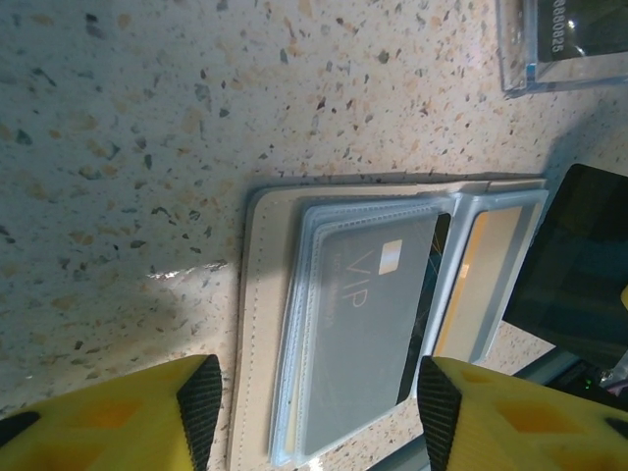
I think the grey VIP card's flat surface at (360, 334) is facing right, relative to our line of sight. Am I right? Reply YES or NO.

YES

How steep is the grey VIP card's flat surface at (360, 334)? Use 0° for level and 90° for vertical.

1 deg

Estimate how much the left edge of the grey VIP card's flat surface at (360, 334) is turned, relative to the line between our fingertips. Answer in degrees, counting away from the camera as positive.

-34

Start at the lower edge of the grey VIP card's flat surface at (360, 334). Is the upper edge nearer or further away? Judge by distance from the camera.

nearer

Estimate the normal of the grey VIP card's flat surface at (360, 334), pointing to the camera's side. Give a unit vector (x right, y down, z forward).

(0.54, 0.37, -0.75)

